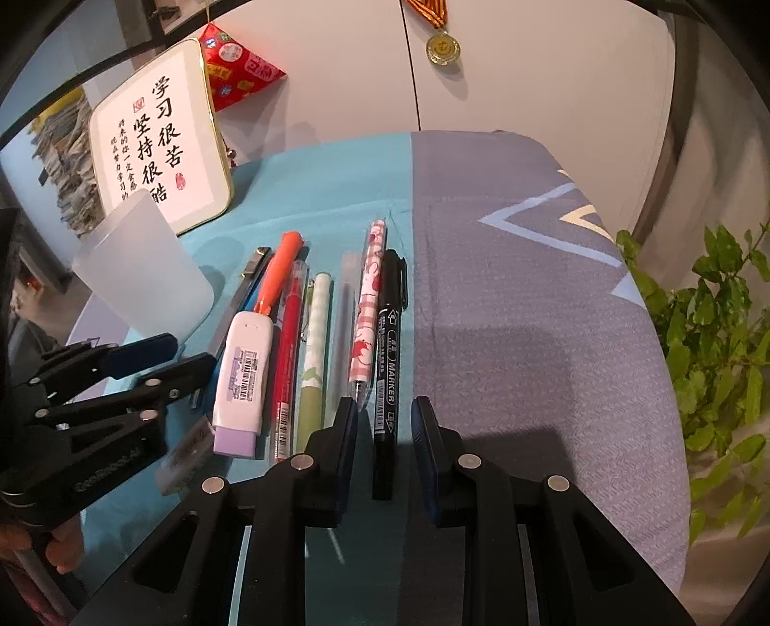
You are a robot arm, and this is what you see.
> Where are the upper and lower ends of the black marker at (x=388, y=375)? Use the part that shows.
(x=395, y=249) and (x=381, y=500)
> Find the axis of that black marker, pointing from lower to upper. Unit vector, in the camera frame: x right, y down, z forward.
(0.06, -0.80, 0.60)
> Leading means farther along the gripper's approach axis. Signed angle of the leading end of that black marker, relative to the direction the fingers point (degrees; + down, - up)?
-42
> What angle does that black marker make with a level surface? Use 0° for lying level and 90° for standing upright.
0 deg.
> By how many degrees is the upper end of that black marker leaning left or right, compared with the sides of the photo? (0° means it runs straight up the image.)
3 deg right.
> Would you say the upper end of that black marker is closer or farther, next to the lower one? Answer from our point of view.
Farther.
